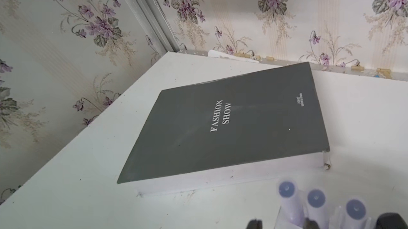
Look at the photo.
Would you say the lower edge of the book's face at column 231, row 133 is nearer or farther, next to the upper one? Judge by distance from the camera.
Nearer
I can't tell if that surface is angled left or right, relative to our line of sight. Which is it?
Left
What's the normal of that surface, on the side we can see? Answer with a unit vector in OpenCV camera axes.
x=-0.40, y=-0.67, z=-0.63
